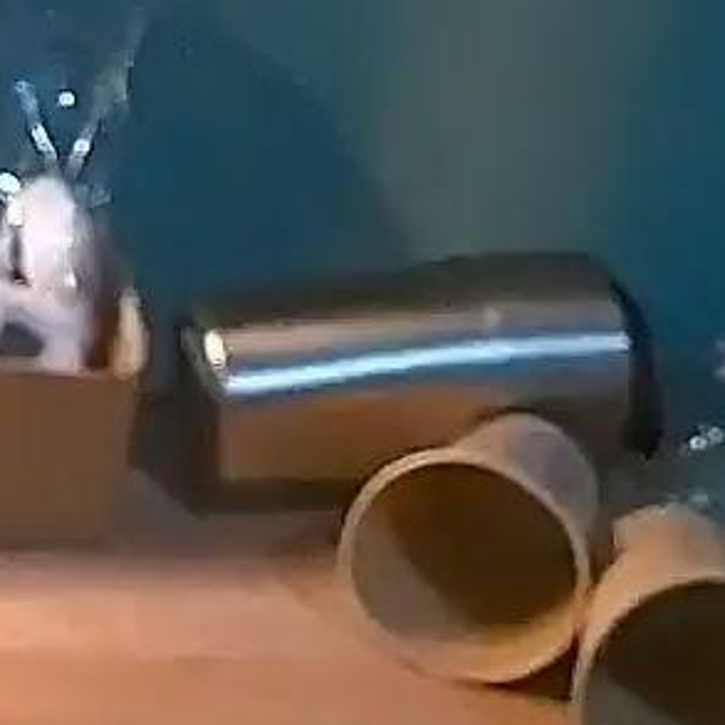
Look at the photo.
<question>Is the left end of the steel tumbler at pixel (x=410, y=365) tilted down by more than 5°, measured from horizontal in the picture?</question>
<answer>Yes.</answer>
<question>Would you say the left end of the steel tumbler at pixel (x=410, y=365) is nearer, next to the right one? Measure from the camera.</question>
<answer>Yes.</answer>
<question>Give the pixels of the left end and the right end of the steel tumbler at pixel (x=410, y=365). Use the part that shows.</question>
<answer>(x=174, y=423) and (x=646, y=311)</answer>
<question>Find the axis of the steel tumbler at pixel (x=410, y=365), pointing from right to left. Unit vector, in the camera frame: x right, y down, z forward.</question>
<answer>[-0.92, 0.22, -0.32]</answer>
